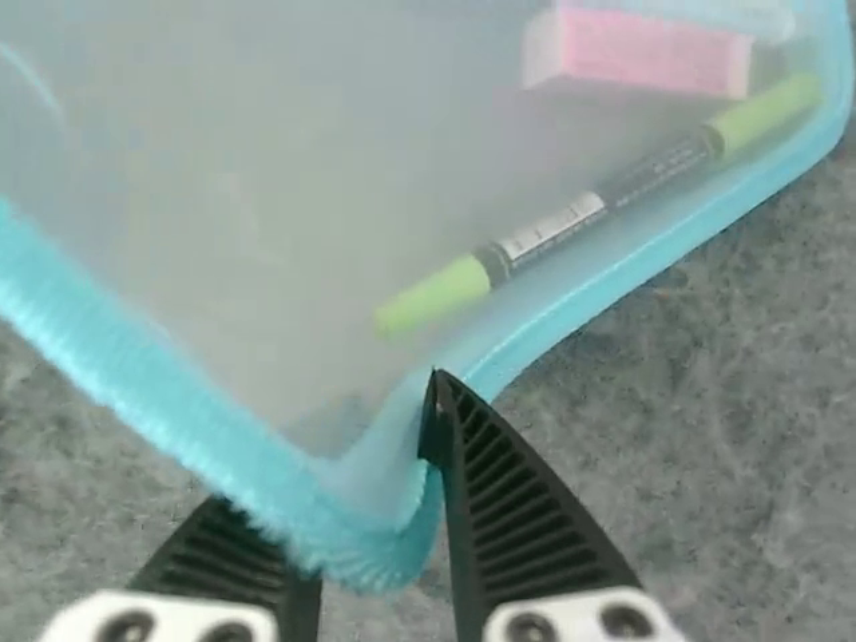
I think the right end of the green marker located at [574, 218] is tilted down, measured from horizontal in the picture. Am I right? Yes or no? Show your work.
Ends: right [819, 79]; left [377, 329]
Result: No

